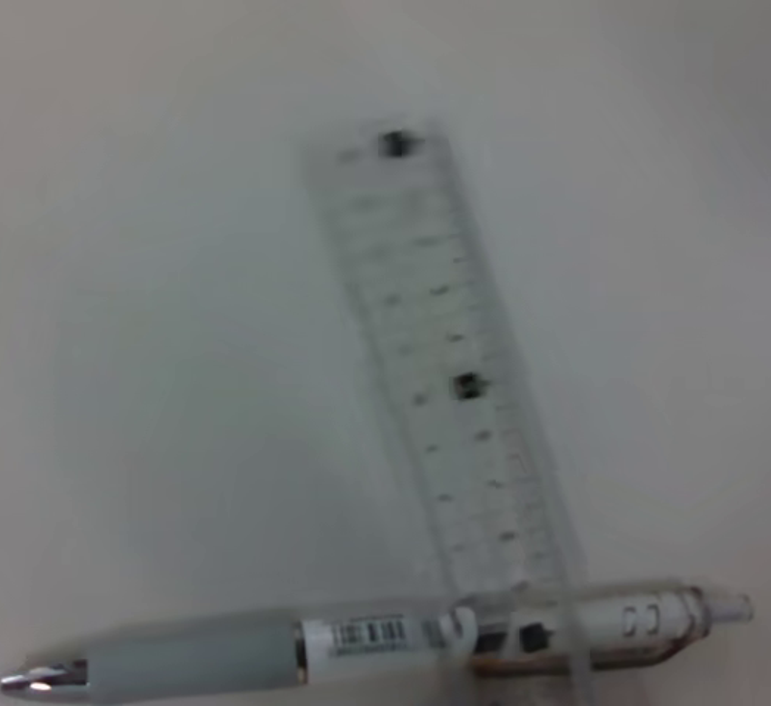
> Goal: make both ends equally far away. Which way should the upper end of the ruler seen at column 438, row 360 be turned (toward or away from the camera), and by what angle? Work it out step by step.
Ends: upper column 363, row 119; lower column 518, row 608
Axis, lower to upper (right, down, forward): (-0.30, -0.95, -0.09)
Result: turn it 7 degrees away from the camera
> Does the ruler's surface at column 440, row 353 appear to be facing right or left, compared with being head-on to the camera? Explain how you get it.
Normal (right, down, forward): (0.24, 0.01, -0.97)
Result: right
